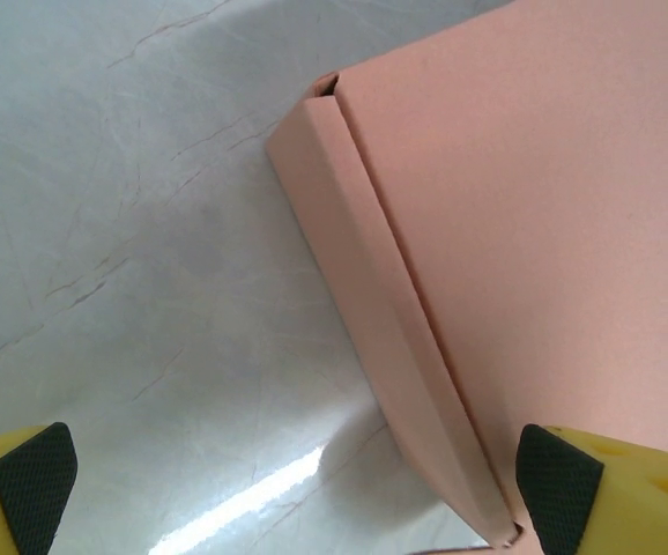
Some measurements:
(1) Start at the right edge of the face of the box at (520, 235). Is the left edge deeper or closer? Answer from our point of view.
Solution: closer
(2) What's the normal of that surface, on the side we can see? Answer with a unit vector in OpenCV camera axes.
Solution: x=0.30, y=0.04, z=-0.95
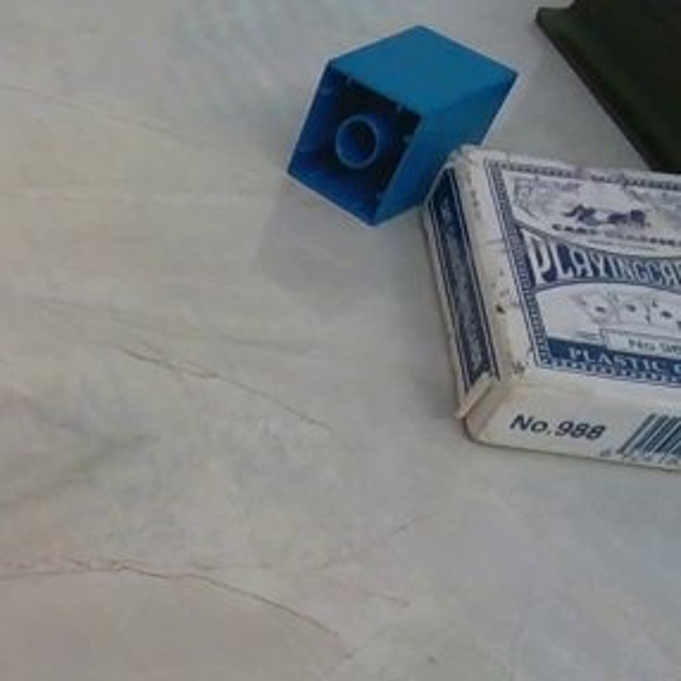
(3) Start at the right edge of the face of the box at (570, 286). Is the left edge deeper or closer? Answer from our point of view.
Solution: closer
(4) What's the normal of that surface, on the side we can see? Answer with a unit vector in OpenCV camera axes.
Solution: x=0.32, y=-0.74, z=-0.58
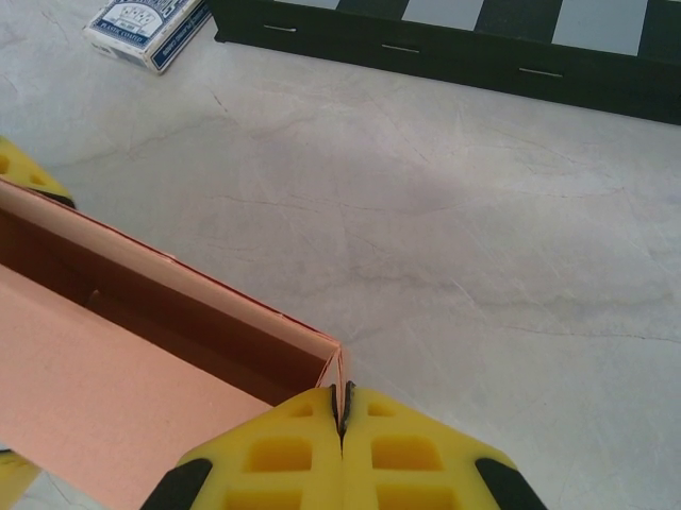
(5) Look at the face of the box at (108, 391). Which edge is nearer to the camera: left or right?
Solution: the right edge
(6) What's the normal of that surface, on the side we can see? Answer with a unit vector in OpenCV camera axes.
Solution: x=-0.09, y=-0.23, z=-0.97
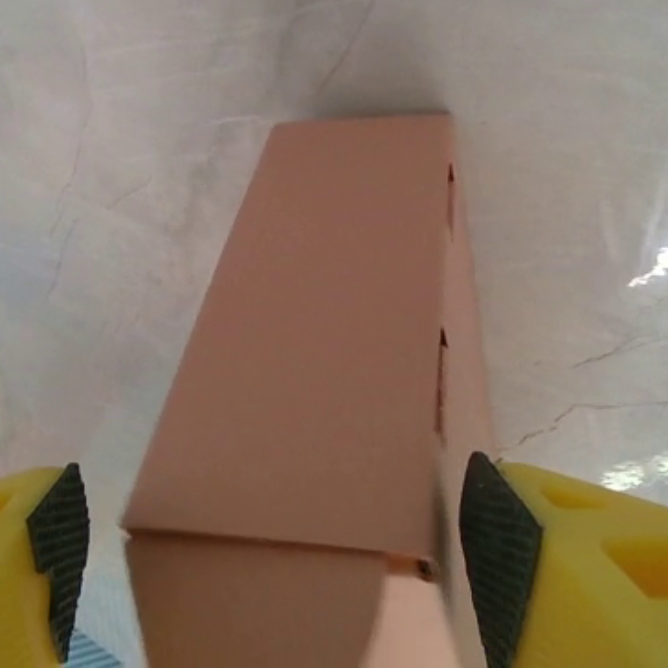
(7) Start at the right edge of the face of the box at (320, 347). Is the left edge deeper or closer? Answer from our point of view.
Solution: deeper
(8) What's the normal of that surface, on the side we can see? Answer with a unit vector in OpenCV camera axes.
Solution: x=-0.13, y=-0.72, z=-0.69
